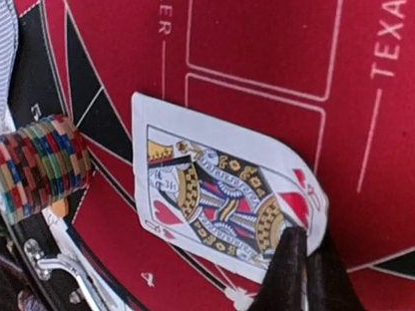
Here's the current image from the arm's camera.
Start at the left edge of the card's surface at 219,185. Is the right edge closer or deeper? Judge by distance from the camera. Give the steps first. Normal (right, down, forward): [-0.60, 0.37, -0.71]
Result: Closer.
